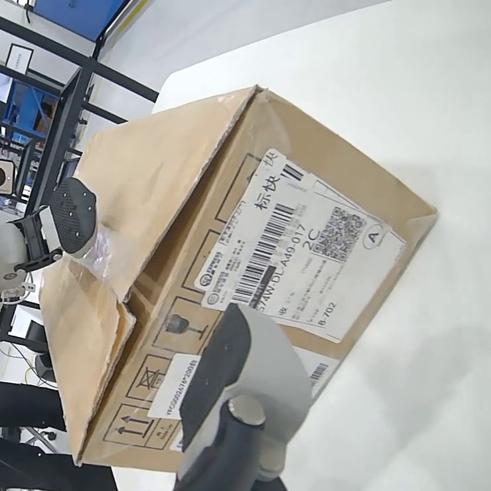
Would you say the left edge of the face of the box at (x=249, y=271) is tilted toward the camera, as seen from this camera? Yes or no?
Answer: yes
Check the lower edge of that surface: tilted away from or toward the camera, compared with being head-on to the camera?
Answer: away
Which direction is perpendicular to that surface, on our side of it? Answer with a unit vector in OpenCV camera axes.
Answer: (0.56, 0.29, -0.78)
